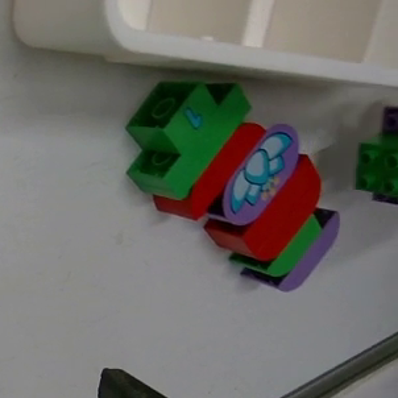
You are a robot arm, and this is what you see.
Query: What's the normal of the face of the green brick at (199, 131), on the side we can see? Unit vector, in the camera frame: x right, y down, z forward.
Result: [0.69, 0.18, -0.71]
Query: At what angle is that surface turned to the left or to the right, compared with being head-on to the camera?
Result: Right by 43°.
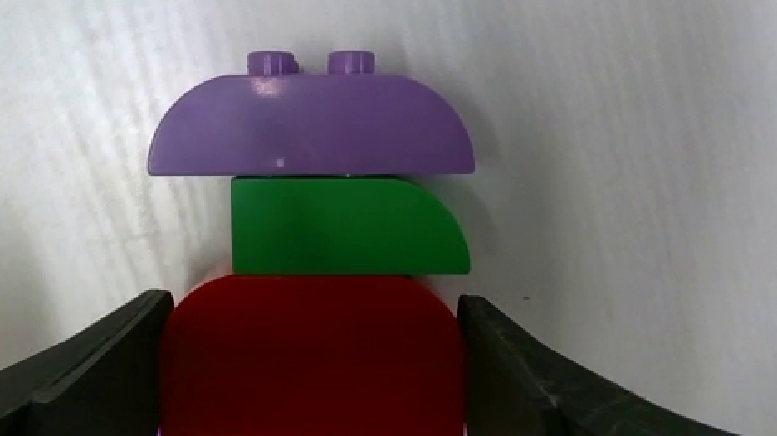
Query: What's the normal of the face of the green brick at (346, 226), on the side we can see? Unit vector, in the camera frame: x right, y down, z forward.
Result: [0.08, 0.18, -0.98]
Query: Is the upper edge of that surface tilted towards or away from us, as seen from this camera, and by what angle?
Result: Towards by 11°.
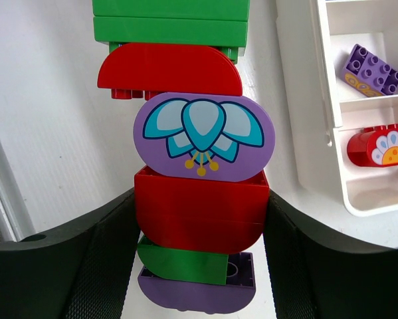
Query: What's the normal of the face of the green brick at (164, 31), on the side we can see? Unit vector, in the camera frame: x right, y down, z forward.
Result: [-0.12, 0.30, -0.95]
